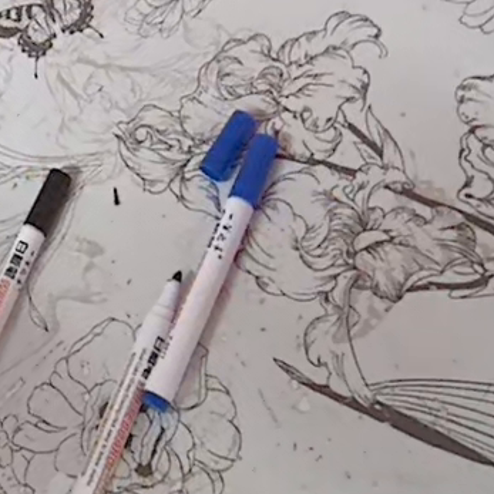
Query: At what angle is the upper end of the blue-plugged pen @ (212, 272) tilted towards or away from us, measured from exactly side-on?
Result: 16° away
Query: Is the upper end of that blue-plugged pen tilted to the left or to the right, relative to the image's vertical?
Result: right
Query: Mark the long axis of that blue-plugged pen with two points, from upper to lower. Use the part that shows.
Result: (269, 132) and (156, 411)
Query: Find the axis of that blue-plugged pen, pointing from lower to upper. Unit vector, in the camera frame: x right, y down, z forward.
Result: x=0.37, y=-0.88, z=0.31
